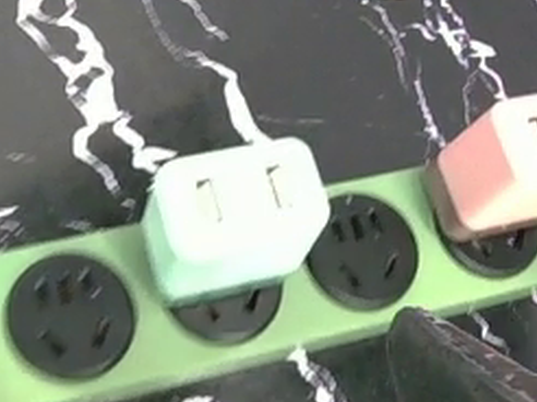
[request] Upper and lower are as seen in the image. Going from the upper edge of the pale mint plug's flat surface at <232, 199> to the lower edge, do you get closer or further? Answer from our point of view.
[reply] closer
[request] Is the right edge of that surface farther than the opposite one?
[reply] yes
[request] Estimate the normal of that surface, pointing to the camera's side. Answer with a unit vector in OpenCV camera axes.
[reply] (0.19, -0.37, -0.91)
